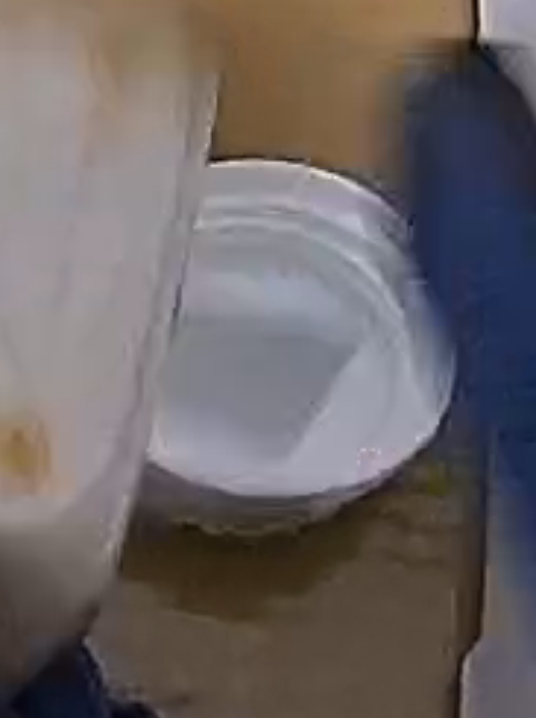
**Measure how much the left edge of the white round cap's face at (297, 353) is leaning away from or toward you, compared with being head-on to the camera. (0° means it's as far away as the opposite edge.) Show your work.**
Normal (right, down, forward): (0.22, -0.43, -0.88)
Result: Toward me by 15 degrees.

